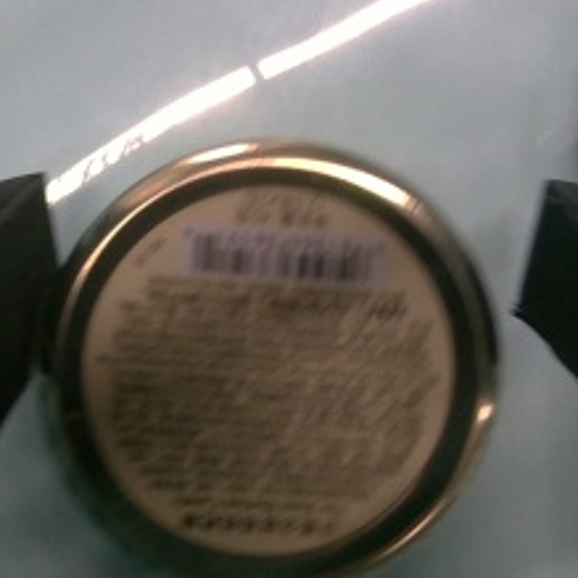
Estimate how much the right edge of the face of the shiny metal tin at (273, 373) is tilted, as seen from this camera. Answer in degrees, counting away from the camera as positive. 4
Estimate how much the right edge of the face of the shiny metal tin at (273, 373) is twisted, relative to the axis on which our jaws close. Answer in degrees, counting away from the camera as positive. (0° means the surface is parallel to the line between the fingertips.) 2
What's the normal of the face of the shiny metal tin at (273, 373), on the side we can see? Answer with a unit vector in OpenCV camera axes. (0.09, 0.06, -0.99)
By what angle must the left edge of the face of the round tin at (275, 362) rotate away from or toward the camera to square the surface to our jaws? Turn it 2° away from the camera.
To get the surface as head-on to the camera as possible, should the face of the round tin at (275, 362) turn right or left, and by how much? Turn it 4° left.
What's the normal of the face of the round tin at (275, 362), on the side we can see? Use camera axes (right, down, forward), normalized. (0.09, 0.06, -0.99)
